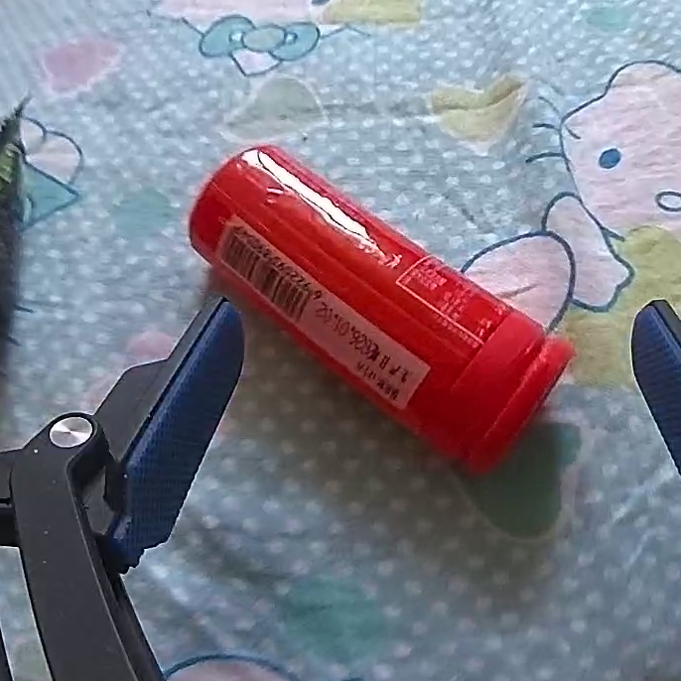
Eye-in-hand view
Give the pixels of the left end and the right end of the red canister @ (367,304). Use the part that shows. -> (208,177) and (533,421)
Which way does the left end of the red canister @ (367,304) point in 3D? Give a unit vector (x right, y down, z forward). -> (-0.74, -0.59, 0.32)
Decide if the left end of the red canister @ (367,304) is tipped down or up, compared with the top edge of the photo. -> Up.
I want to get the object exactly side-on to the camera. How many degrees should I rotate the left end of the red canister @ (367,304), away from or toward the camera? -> Turn it 21 degrees toward the camera.
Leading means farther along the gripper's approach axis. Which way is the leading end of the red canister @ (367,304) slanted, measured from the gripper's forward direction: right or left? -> Left.
